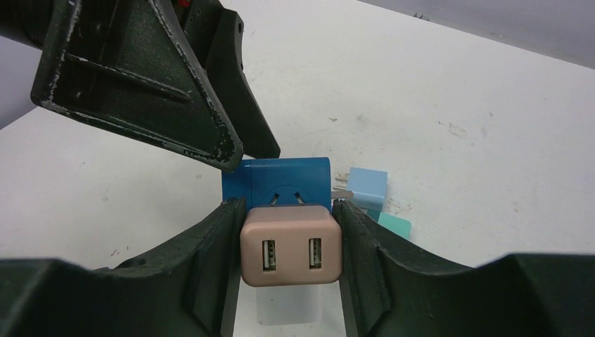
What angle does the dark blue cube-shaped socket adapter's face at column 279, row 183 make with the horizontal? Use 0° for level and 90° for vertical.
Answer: 33 degrees.
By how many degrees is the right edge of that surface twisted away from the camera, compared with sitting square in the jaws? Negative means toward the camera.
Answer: 4
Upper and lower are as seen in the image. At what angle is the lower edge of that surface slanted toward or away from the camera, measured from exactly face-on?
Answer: 1 degree toward.
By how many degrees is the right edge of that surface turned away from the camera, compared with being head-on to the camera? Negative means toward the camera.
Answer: 1
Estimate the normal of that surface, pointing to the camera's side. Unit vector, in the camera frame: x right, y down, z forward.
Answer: [0.08, -0.06, -1.00]
